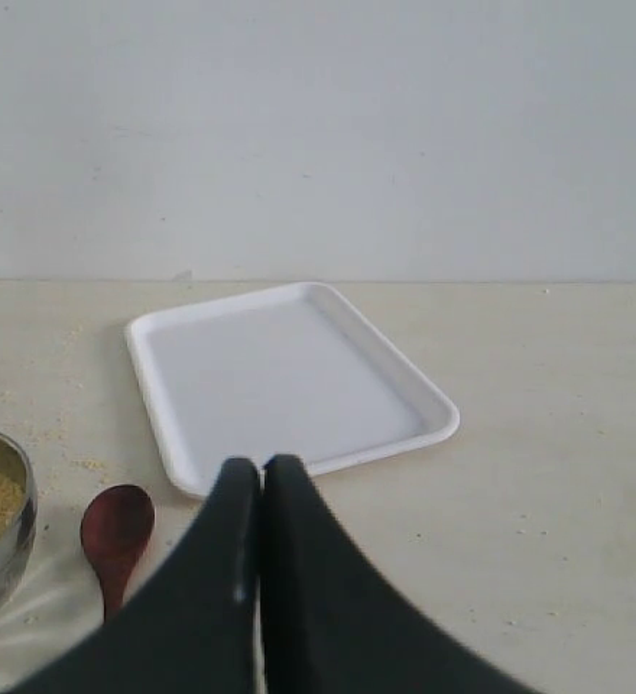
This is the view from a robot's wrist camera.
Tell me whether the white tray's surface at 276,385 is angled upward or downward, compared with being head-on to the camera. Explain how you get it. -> Normal (right, down, forward): (-0.02, -0.87, -0.49)
Result: Up
